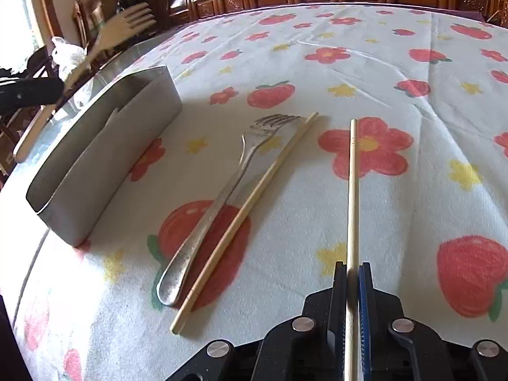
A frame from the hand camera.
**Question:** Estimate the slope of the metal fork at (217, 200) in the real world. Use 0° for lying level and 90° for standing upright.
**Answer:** 1 degree.

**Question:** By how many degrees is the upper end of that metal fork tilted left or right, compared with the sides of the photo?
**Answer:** Right by 31 degrees.

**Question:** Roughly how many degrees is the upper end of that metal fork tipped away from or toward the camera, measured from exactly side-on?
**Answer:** Away by 29 degrees.

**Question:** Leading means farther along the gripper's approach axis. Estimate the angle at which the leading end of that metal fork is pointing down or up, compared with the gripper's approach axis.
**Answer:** Up by 39 degrees.

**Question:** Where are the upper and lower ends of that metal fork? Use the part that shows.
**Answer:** (284, 104) and (164, 304)

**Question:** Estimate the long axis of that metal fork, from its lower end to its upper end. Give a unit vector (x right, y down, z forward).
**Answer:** x=0.44, y=-0.75, z=0.49

